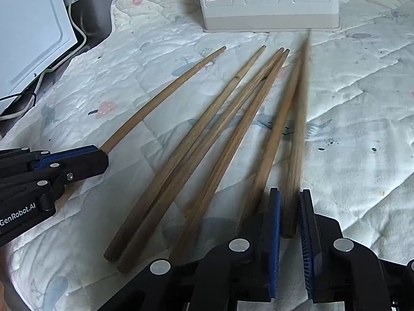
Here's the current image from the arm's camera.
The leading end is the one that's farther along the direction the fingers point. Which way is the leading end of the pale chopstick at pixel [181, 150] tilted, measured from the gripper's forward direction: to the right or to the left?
right
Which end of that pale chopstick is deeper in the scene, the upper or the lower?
upper
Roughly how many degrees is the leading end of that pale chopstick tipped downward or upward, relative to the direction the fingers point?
30° up
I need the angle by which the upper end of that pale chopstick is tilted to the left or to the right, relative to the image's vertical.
36° right
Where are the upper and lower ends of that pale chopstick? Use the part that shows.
[265, 46] and [109, 261]
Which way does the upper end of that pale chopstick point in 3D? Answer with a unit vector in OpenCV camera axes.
x=0.49, y=-0.73, z=0.48
